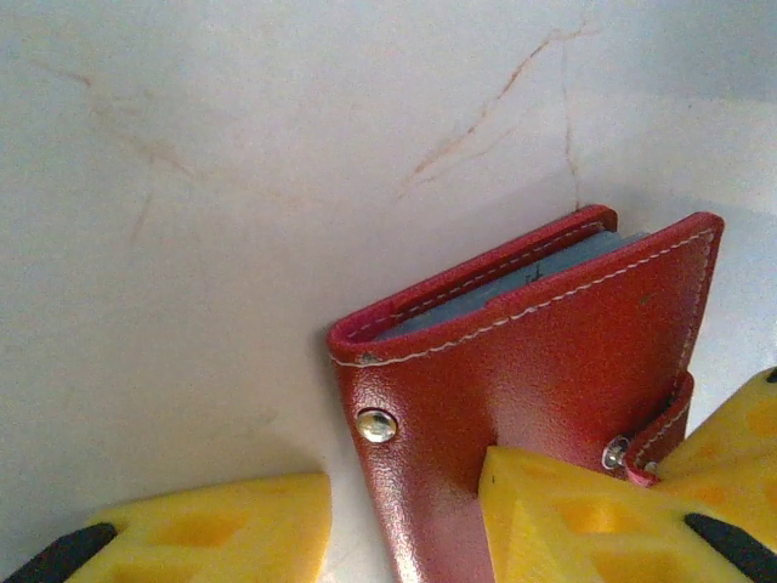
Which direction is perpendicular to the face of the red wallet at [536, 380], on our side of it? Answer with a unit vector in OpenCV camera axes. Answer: [0.42, 0.39, -0.82]
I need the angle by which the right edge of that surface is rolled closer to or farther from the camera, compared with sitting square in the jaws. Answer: 25° farther
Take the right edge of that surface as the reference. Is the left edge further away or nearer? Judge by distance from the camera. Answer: nearer
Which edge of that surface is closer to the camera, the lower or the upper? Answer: upper
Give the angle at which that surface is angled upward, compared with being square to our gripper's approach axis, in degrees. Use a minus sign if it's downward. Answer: 0
